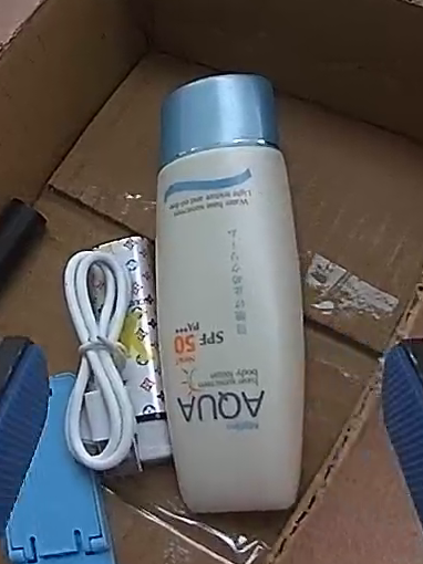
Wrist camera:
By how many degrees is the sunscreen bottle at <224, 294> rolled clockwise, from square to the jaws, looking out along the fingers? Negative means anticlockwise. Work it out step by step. Ends: upper <214, 73>; lower <234, 514>
Axis, lower to upper (right, down, forward): (-0.04, -0.97, 0.24)
Fingers: (0.00, -0.40, 0.92)
Result: -3
